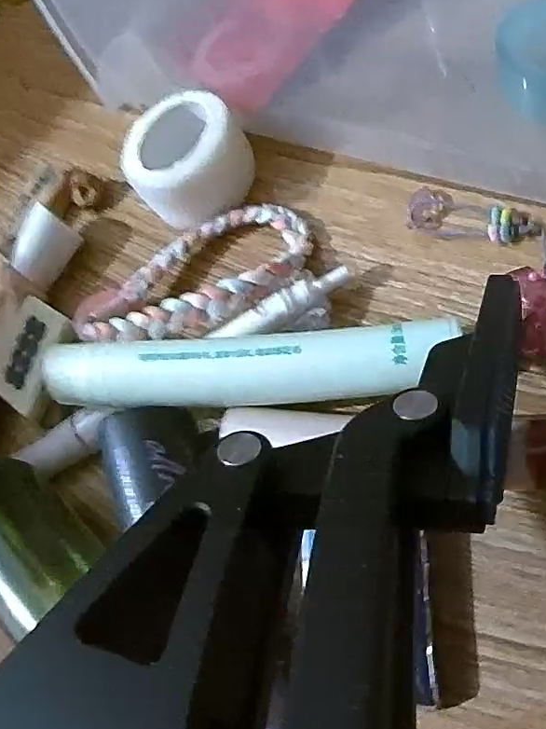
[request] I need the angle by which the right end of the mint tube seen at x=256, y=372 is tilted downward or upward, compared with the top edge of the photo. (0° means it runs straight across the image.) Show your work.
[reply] Ends: right x=475, y=346; left x=42, y=376
Result: upward by 4 degrees
